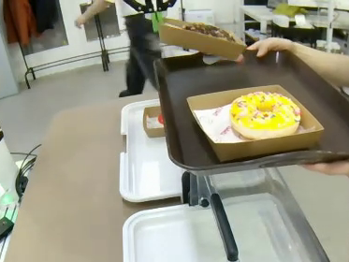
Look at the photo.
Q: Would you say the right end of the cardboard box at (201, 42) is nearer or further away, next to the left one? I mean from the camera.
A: further away
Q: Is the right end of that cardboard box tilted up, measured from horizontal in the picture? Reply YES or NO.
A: NO
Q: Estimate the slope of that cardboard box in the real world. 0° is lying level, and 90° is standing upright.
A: 26°
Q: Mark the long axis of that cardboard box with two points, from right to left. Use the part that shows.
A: (243, 55) and (158, 31)
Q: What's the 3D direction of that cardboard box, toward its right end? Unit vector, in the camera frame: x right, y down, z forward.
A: x=0.96, y=0.21, z=0.19
